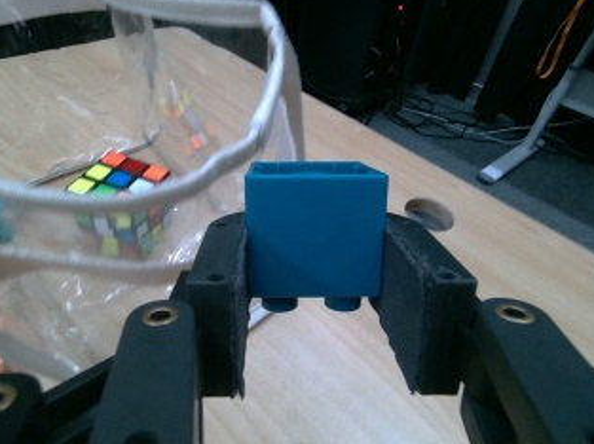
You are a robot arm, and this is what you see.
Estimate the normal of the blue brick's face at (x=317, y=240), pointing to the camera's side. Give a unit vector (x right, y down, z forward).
[0.05, 0.25, -0.97]
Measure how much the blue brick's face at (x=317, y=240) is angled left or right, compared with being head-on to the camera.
Right by 6 degrees
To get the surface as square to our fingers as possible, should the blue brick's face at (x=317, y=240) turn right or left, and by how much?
0 degrees
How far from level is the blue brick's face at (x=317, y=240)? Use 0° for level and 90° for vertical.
61 degrees
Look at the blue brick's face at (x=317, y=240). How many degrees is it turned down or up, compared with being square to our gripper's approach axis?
Up by 4 degrees
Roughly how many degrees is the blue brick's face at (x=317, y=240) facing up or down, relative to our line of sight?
Down by 17 degrees
